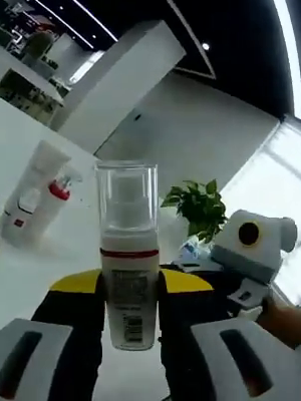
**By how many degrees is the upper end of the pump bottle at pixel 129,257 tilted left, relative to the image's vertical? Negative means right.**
3

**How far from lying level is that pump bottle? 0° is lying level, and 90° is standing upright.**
45°

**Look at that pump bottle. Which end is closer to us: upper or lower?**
upper

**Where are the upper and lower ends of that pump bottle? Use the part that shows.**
124,162 and 134,350

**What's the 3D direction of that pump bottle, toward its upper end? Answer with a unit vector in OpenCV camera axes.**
(-0.04, -0.98, -0.18)

